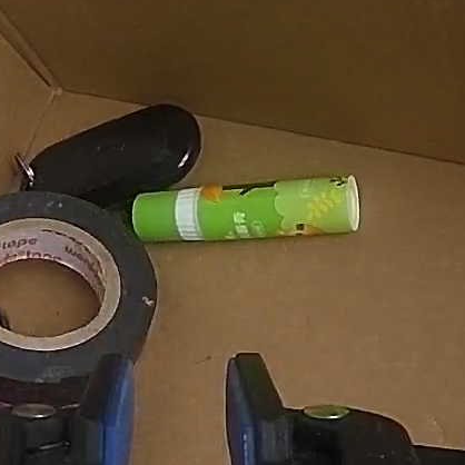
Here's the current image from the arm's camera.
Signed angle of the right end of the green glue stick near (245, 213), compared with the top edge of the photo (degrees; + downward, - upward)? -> -5
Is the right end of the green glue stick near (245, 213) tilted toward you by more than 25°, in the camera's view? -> Nope.
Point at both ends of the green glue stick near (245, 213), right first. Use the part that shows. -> (360, 203) and (129, 222)
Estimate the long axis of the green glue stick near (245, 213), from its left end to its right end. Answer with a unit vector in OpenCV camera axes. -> x=0.96, y=-0.07, z=-0.27
